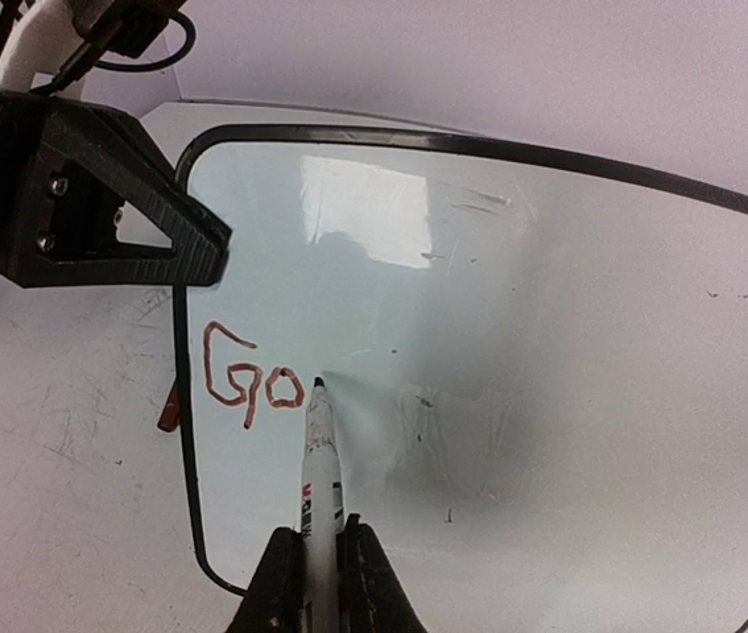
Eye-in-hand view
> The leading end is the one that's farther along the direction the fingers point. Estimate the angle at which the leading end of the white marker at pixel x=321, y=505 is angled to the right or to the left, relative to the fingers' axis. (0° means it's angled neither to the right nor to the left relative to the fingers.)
0 deg
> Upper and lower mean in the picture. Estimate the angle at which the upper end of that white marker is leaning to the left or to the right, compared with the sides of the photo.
0 deg
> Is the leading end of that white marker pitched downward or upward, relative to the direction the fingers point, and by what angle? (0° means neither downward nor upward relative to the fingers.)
down by 3 deg
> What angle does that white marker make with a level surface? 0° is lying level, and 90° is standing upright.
25 deg
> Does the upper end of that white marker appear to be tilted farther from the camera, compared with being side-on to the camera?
yes
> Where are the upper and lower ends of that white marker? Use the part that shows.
x=321, y=377 and x=320, y=632
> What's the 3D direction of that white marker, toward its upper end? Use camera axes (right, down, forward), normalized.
(-0.10, -0.39, 0.91)
